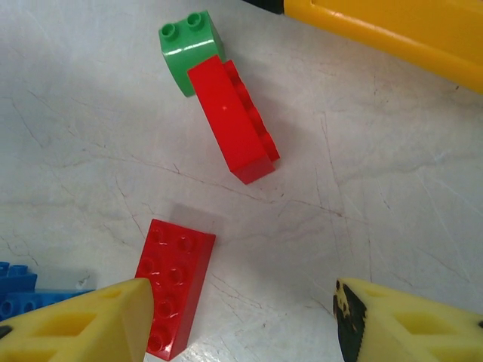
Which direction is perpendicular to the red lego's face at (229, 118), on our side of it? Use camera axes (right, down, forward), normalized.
[-0.25, -0.22, -0.94]
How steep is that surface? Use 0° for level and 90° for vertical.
0°
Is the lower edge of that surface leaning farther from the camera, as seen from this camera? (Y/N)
N
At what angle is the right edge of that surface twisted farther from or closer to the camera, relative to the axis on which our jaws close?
14° closer
